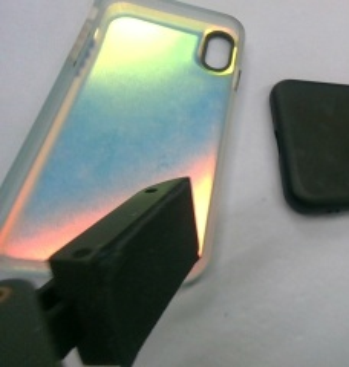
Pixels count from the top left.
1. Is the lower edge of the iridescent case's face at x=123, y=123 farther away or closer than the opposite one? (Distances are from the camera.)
Closer.
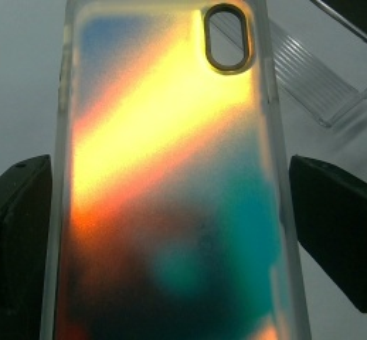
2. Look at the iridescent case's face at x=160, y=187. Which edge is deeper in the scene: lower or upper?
The upper edge.
